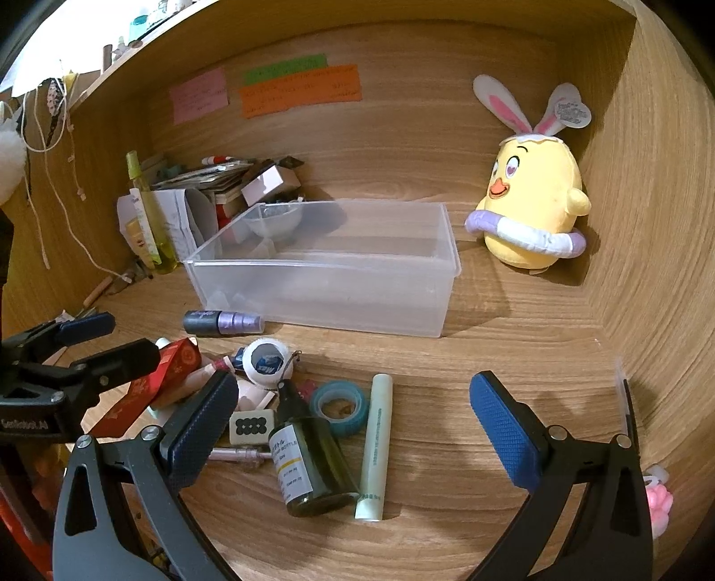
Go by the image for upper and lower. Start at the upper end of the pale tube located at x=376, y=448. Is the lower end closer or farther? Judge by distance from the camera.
closer
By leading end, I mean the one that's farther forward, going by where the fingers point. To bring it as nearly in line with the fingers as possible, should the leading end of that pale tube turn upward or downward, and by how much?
turn it downward by 24°
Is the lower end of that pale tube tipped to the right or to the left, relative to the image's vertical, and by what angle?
to the left by 5°
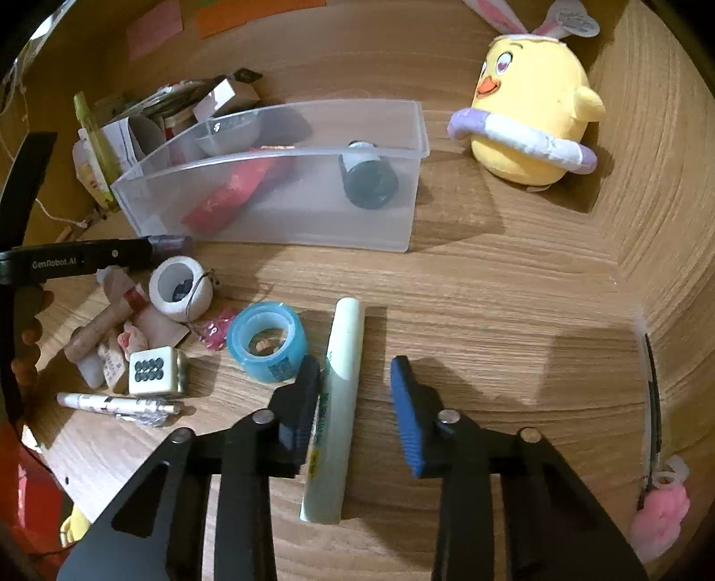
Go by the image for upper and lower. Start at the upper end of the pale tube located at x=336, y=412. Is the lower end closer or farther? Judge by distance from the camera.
closer
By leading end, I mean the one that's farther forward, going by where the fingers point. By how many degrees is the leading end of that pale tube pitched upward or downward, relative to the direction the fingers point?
upward by 38°
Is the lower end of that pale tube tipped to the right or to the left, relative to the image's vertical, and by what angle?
to the left by 8°
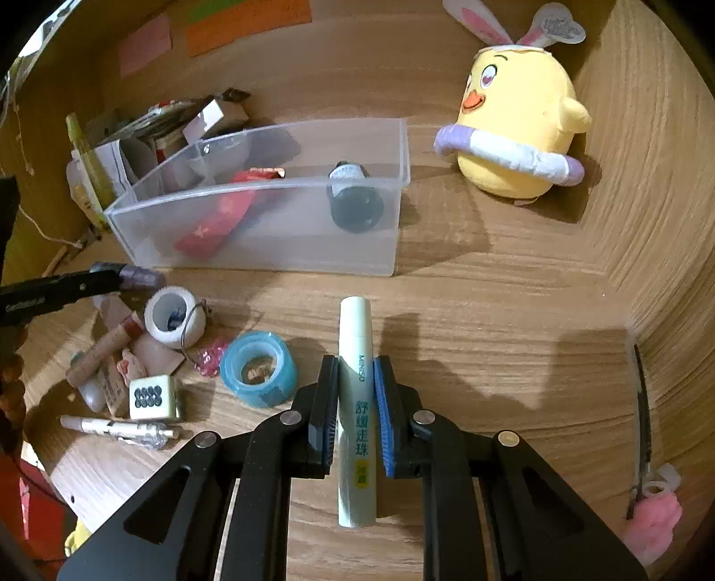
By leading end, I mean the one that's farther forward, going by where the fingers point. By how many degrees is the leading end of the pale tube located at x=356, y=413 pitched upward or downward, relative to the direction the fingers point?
upward by 50°
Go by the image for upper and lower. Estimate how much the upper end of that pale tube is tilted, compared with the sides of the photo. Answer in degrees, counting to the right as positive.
-1
